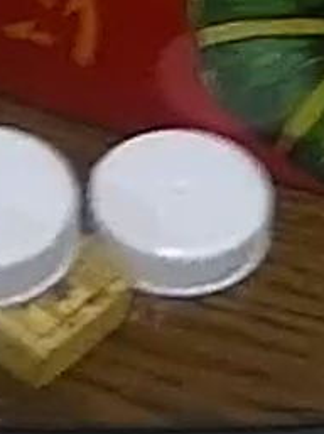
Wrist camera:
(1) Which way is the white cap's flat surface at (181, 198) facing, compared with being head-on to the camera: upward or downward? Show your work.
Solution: Normal (right, down, forward): (0.11, -0.62, -0.78)
Result: Up.
